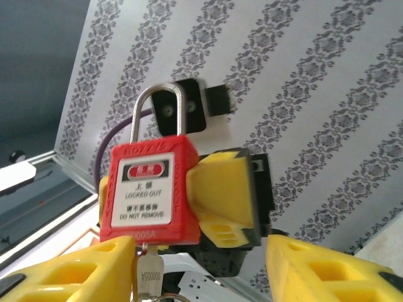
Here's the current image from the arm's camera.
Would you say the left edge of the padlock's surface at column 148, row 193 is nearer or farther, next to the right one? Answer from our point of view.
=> Farther.
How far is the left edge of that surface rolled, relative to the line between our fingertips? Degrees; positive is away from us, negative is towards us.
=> 17
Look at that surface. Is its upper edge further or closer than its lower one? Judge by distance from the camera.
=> Further.
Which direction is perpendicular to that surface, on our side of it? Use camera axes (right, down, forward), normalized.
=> (-0.29, -0.35, -0.89)
